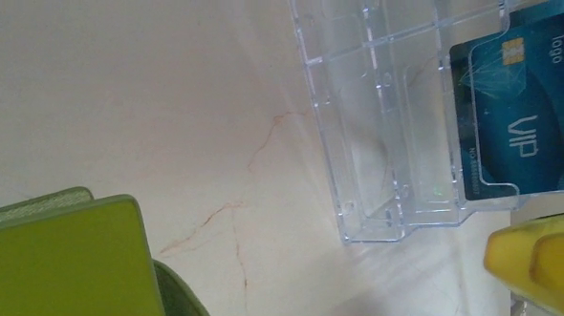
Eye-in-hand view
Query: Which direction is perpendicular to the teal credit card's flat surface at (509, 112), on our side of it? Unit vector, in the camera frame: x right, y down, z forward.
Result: (-0.56, 0.21, -0.80)
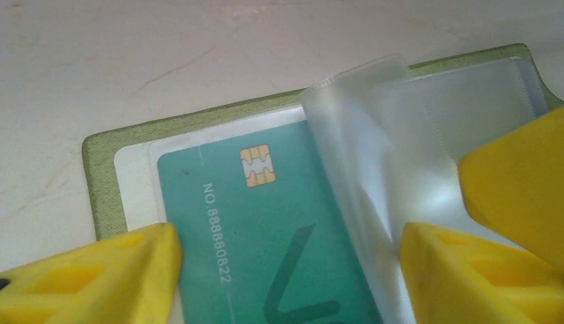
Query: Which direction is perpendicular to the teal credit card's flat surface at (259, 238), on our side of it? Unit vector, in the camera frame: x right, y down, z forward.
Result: (0.19, -0.07, -0.98)
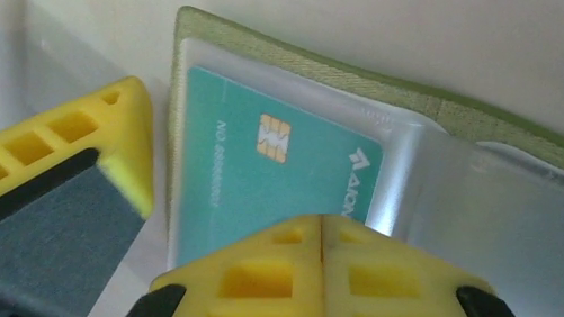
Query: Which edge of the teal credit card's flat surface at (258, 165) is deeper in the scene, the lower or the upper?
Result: The lower edge
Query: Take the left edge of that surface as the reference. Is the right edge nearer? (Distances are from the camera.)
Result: Yep
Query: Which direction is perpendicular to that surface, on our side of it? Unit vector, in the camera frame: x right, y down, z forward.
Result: (-0.54, 0.38, -0.75)
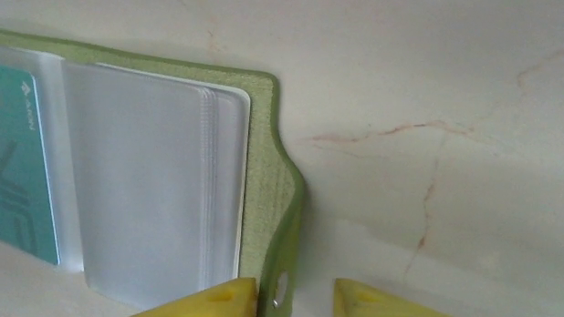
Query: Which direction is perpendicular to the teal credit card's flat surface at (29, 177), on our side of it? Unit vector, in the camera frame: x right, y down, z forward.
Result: (-0.40, 0.27, -0.87)
